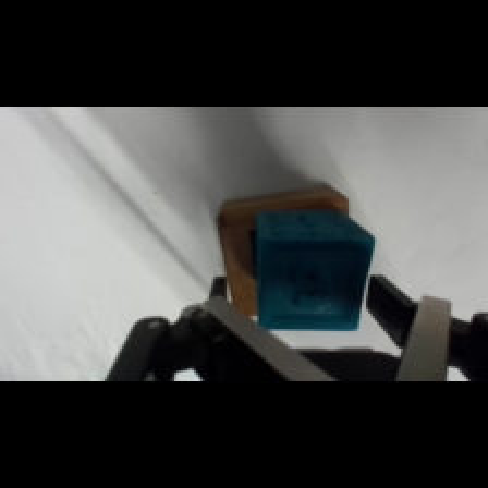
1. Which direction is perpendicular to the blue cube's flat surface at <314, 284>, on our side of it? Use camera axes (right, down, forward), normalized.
(-0.03, 0.34, -0.94)
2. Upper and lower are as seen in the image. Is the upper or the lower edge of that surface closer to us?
Upper.
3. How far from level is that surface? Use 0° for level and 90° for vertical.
2 degrees.
